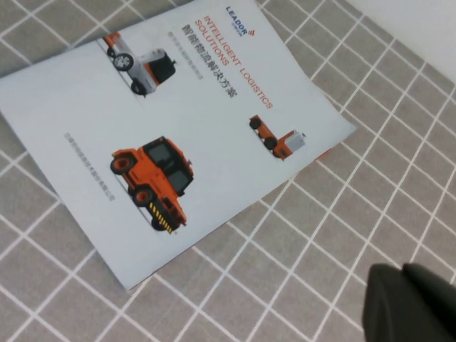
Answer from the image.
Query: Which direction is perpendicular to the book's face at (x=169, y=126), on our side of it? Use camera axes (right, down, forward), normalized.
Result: [0.29, -0.36, -0.89]
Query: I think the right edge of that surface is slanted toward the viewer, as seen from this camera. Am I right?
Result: No.
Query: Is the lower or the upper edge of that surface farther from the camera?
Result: Upper.
